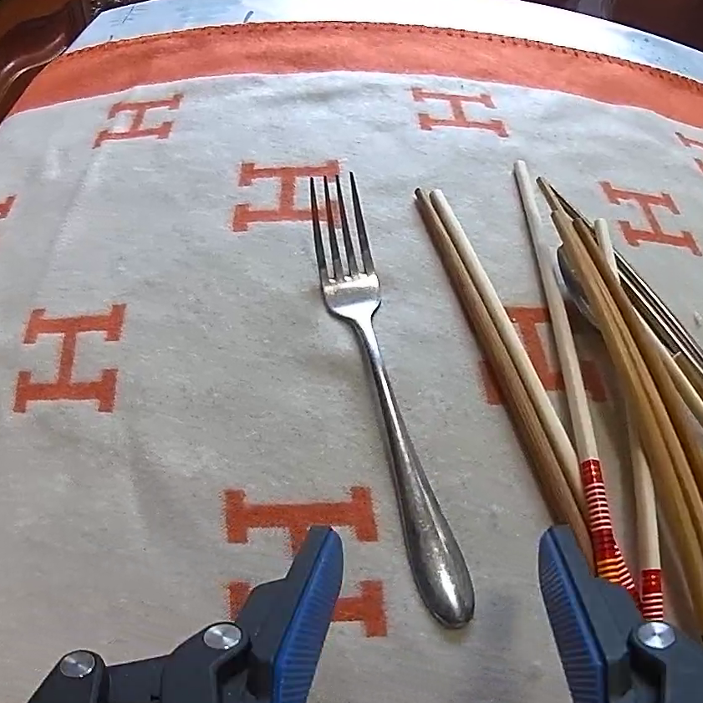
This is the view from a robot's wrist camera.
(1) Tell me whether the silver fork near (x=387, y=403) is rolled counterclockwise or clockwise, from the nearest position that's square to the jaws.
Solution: Counterclockwise
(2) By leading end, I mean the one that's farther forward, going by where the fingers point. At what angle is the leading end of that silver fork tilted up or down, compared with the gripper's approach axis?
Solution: Up by 53 degrees
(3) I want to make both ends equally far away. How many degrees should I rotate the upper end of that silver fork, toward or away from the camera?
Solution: Turn it toward the camera by 28 degrees
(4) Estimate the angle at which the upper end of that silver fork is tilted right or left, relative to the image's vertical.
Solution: Left by 17 degrees
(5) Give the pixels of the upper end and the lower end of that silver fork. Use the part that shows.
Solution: (x=321, y=176) and (x=460, y=628)
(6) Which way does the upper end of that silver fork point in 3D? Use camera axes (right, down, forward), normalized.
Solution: x=-0.24, y=-0.84, z=0.48
